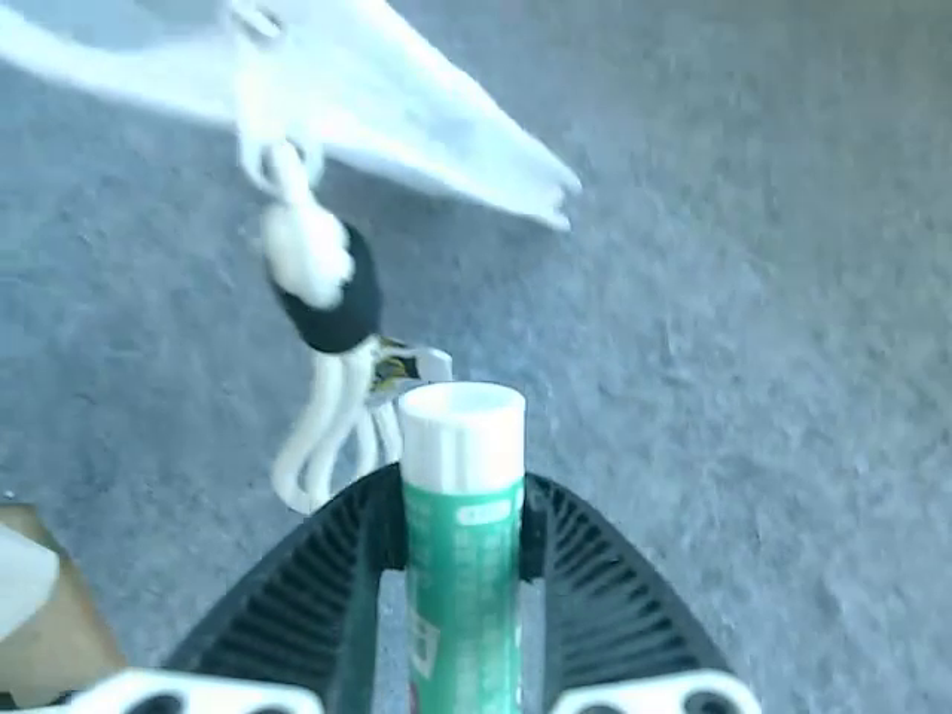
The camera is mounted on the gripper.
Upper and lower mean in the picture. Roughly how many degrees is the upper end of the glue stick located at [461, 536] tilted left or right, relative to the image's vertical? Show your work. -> Ends: upper [464, 381]; lower [458, 713]
Result: right by 1 degree
